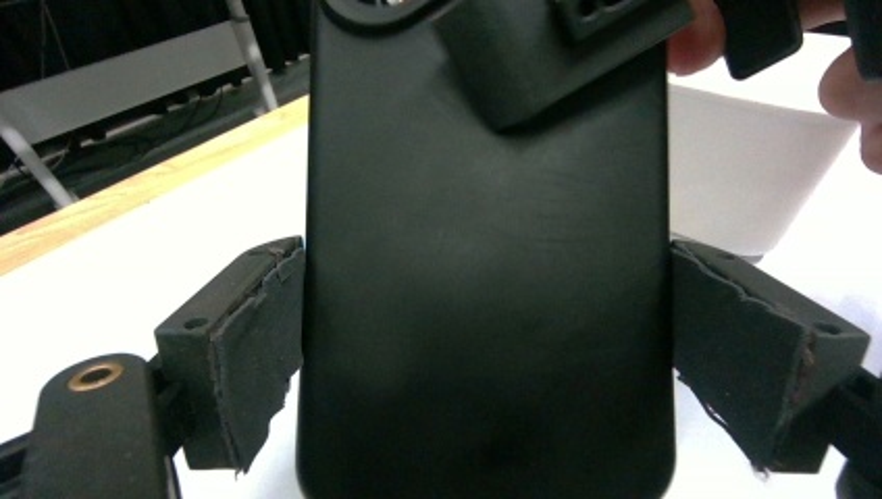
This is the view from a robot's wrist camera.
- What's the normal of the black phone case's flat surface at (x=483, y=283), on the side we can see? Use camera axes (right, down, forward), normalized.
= [-0.02, -0.07, -1.00]
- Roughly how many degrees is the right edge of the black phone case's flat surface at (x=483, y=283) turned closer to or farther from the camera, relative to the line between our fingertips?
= 1 deg closer to the camera
